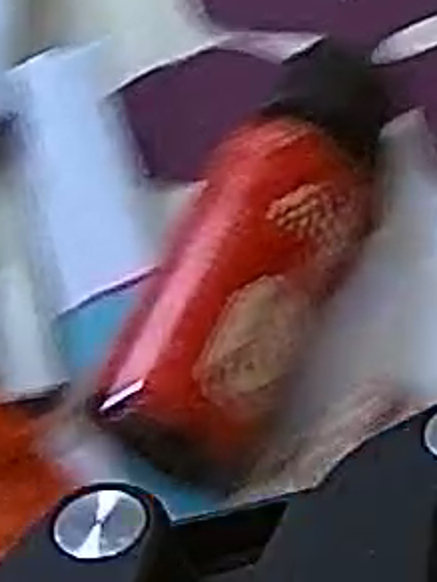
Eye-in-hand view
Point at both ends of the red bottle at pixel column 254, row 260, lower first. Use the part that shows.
column 155, row 467 and column 361, row 56
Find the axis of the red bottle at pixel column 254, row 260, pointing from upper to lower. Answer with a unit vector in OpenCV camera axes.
[-0.44, 0.81, -0.39]
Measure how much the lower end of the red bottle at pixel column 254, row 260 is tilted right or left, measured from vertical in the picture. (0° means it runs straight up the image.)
Left by 27 degrees
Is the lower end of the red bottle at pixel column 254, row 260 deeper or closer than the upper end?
Closer
